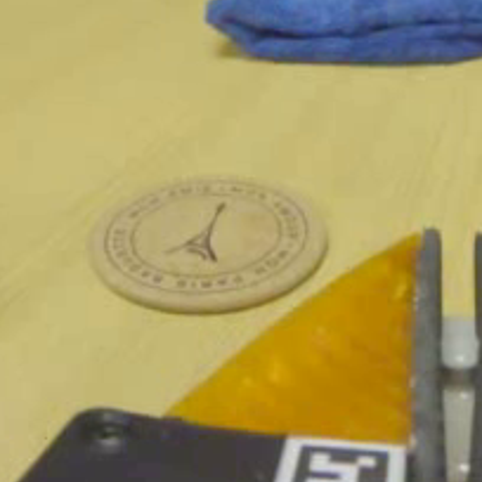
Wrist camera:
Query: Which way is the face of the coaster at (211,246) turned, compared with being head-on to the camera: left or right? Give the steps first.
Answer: Normal (right, down, forward): x=-0.11, y=-0.80, z=-0.59
Result: Left
